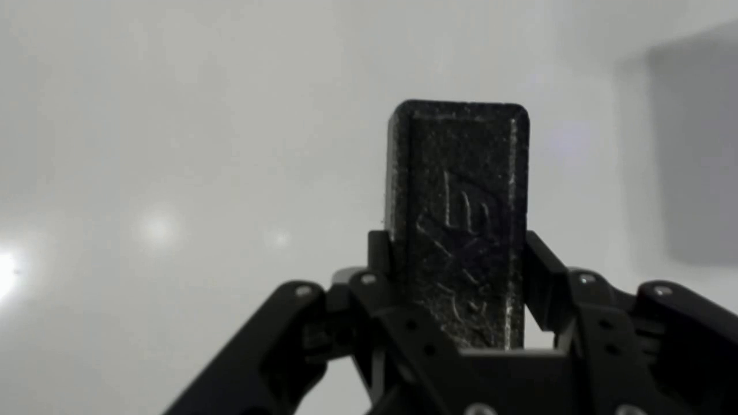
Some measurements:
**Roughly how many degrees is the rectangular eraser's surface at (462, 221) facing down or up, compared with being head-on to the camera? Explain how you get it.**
Normal (right, down, forward): x=0.01, y=-0.06, z=-1.00
Result: Up by 2 deg

